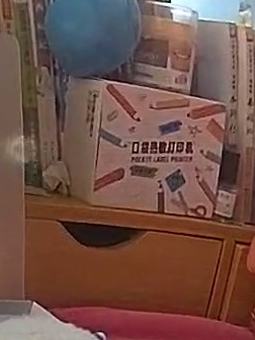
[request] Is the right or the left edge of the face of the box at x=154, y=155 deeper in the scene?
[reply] Right
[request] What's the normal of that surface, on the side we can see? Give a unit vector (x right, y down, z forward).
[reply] (0.50, 0.14, -0.85)
